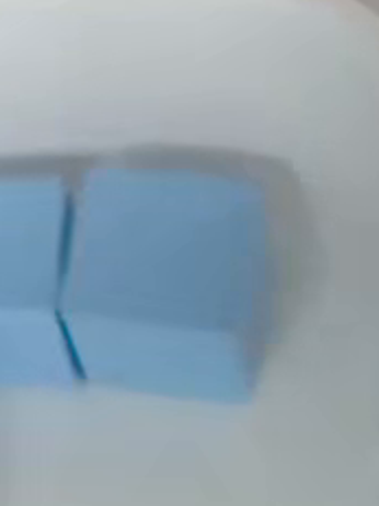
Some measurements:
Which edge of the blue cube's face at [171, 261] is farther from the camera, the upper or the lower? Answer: Upper
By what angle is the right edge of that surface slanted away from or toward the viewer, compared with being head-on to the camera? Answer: 4° toward
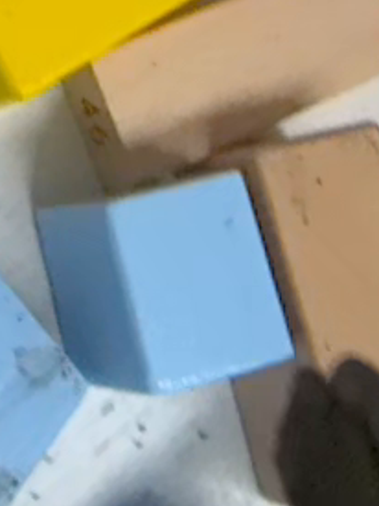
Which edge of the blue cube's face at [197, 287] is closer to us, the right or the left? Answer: Left
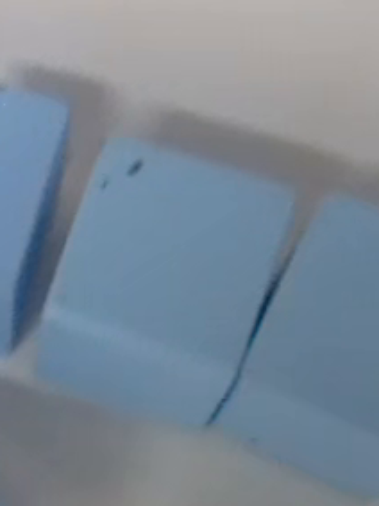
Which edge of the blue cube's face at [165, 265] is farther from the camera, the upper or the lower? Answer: Upper
